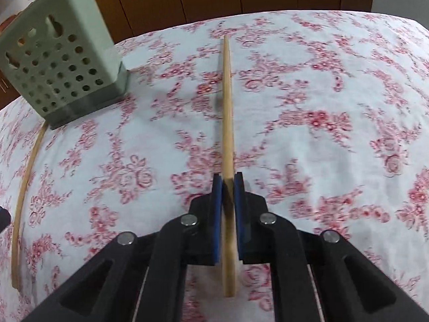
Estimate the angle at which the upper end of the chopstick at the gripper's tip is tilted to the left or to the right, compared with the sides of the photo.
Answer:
1° left
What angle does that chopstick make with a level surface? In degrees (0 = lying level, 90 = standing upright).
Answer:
0°
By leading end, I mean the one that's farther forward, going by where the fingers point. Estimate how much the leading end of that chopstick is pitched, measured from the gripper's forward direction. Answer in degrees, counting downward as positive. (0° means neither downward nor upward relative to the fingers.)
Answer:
-38
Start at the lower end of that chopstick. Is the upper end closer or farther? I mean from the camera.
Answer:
farther
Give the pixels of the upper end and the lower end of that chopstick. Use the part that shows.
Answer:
column 226, row 34 and column 229, row 297
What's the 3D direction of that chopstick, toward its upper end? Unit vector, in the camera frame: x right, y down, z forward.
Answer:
[0.03, -0.88, 0.48]
